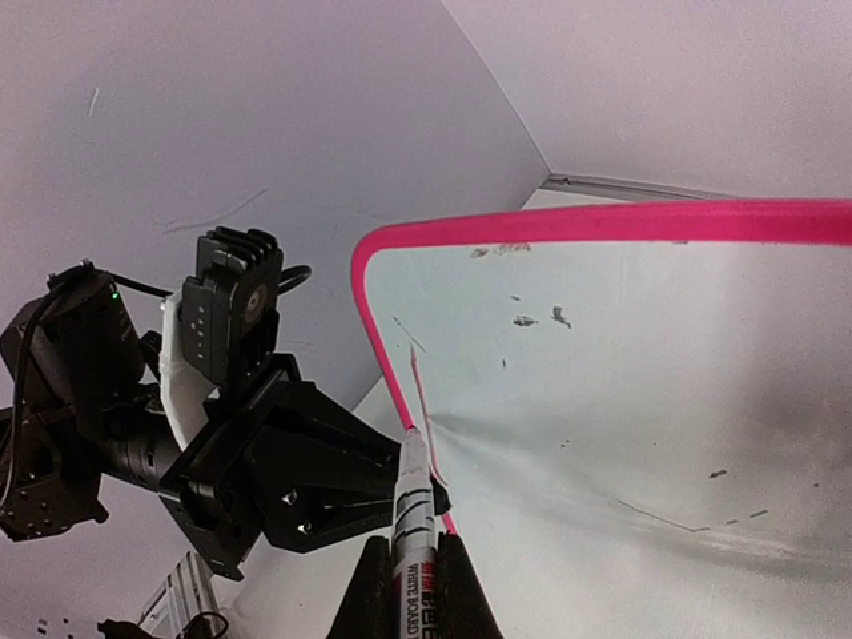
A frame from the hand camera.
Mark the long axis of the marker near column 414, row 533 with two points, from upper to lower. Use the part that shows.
column 412, row 428 and column 417, row 638

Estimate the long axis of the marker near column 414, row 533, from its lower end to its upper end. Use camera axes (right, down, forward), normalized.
[-0.04, -0.21, 0.98]

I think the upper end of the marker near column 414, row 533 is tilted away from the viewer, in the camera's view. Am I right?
yes

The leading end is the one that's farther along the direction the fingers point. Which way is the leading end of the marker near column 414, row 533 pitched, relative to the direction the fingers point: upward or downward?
down

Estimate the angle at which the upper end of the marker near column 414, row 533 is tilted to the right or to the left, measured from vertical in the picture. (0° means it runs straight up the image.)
left by 1°

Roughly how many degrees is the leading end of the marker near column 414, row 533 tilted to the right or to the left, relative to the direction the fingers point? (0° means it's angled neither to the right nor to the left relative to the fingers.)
left by 1°

